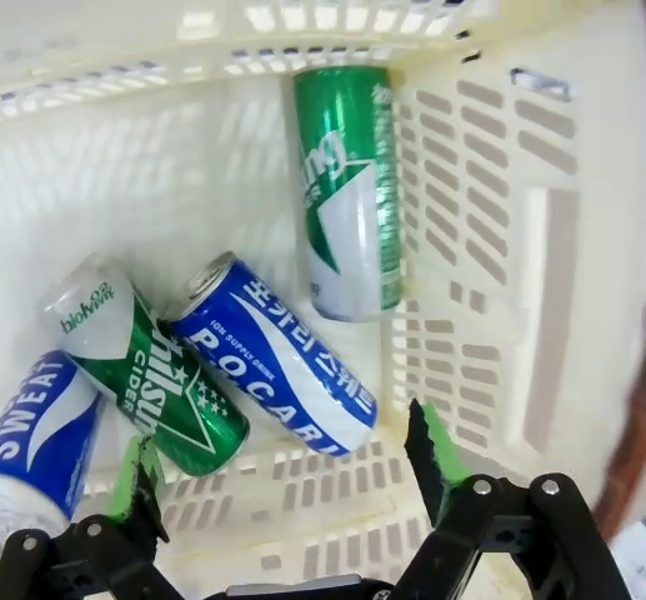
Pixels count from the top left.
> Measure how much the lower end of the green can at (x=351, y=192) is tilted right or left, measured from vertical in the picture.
4° right.
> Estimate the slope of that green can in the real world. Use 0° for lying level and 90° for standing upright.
1°.
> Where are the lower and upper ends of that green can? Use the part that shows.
(x=358, y=320) and (x=339, y=65)
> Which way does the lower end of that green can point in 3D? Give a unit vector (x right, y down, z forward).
(0.06, 0.96, 0.29)
